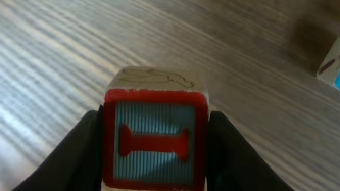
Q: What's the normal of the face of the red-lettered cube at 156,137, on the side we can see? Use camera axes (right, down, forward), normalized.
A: [-0.01, 0.23, -0.97]
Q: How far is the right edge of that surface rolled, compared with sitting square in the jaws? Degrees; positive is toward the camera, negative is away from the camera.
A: 3
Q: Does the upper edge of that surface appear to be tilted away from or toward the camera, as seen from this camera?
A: Toward
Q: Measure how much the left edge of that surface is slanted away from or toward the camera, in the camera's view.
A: Away by 3°
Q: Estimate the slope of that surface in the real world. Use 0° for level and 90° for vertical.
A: 6°
